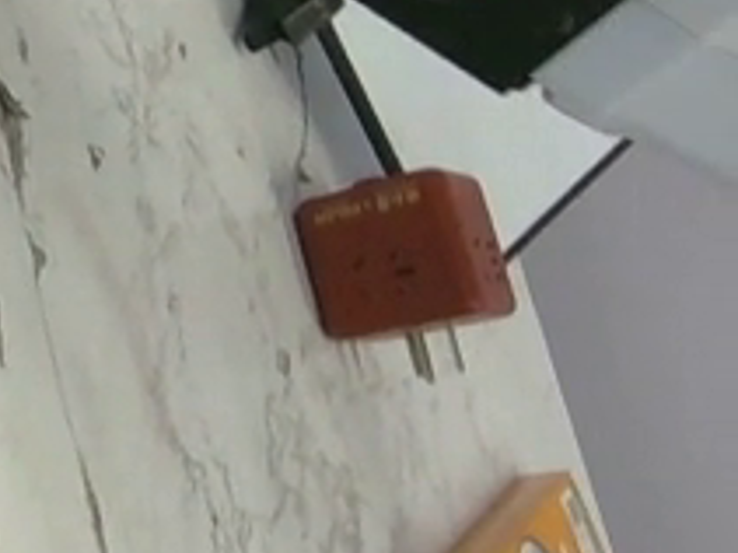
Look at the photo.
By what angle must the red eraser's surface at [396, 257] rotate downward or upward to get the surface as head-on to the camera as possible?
turn it upward by 5 deg

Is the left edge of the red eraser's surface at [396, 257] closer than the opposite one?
nope

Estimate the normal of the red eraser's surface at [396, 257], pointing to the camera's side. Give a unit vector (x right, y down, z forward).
[-0.23, 0.10, -0.97]

